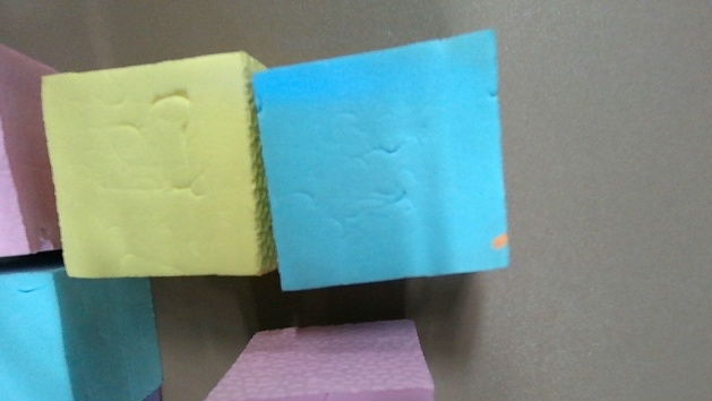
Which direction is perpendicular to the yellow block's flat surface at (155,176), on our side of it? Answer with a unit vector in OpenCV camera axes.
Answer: x=-0.16, y=0.01, z=-0.99
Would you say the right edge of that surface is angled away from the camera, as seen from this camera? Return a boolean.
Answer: False
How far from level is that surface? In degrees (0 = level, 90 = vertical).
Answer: 0 degrees.
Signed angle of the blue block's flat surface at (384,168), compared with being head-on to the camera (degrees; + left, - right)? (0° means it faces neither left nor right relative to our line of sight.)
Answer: 6
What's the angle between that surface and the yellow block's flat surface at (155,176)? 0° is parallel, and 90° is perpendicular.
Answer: 1 degree.
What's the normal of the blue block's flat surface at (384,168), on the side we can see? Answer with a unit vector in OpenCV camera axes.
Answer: x=-0.17, y=0.02, z=-0.99
